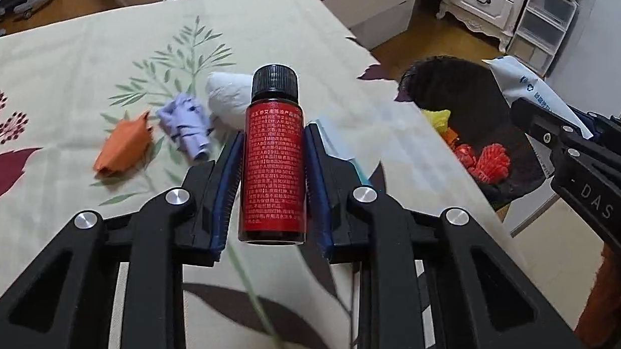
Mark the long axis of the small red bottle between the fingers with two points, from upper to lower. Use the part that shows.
278,64 and 271,244

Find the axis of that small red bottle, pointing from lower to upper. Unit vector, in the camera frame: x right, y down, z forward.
(-0.02, -0.95, 0.32)

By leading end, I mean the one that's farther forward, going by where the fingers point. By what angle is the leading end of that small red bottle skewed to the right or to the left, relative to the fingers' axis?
right by 3°

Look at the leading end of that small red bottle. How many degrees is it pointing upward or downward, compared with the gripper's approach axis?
up by 35°

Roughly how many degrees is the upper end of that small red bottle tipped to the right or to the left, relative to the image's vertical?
right by 2°

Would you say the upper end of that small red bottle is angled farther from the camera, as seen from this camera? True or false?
true

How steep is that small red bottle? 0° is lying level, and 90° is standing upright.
13°

